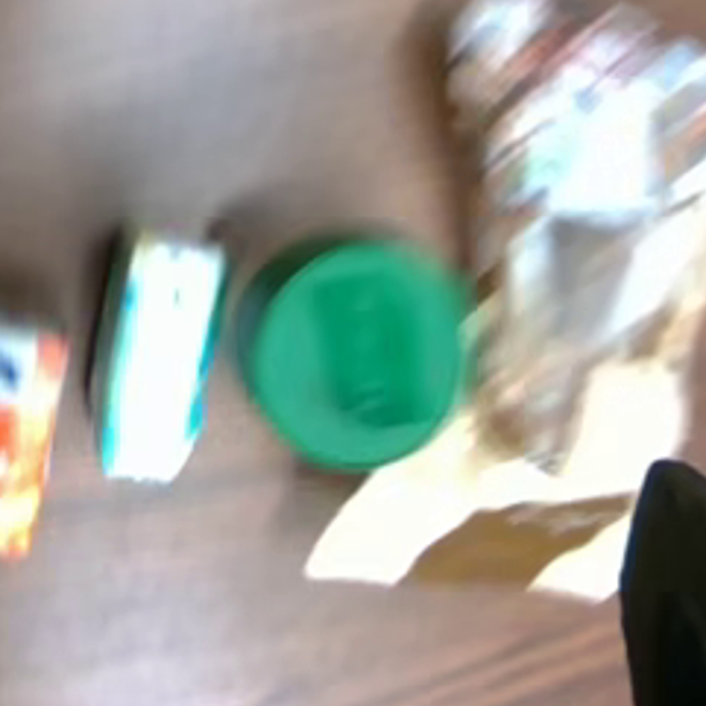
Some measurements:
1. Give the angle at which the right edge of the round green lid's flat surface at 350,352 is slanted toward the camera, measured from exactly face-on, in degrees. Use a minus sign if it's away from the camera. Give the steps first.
Normal (right, down, forward): (0.36, 0.29, -0.88)
Result: -22
